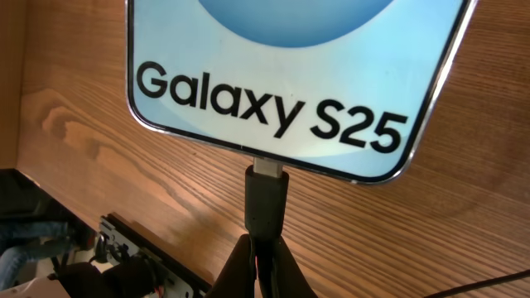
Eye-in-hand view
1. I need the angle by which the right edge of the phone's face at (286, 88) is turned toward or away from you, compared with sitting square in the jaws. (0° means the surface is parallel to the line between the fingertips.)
13° toward
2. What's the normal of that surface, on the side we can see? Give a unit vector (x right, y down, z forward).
[-0.22, 0.26, -0.94]
